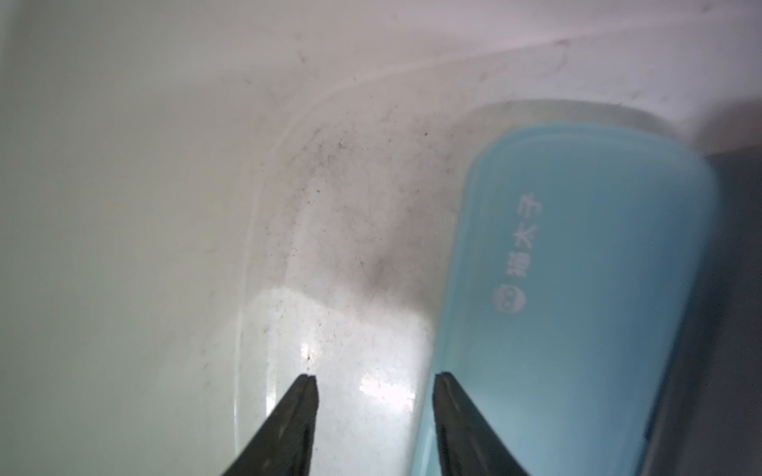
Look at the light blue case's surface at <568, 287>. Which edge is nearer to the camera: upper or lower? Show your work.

Normal (right, down, forward): [-0.21, 0.12, -0.97]
Result: Upper.

